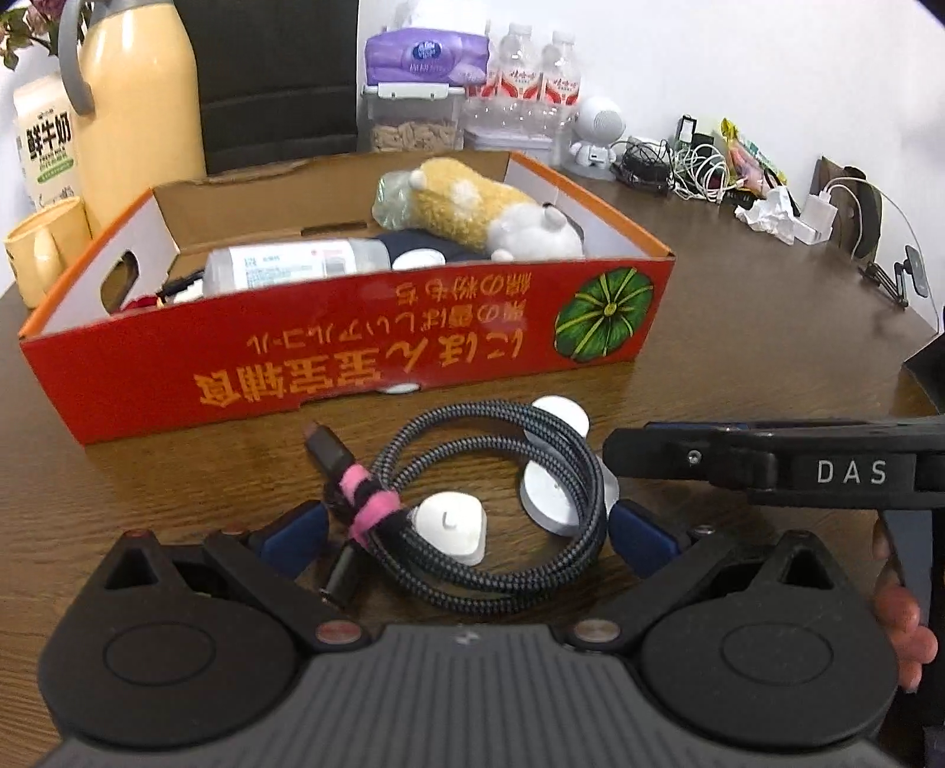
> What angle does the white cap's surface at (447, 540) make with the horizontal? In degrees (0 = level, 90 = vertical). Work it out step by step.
Normal (right, down, forward): (0.08, -0.67, -0.74)
Up: (0.09, -0.74, -0.67)
Result: 6°
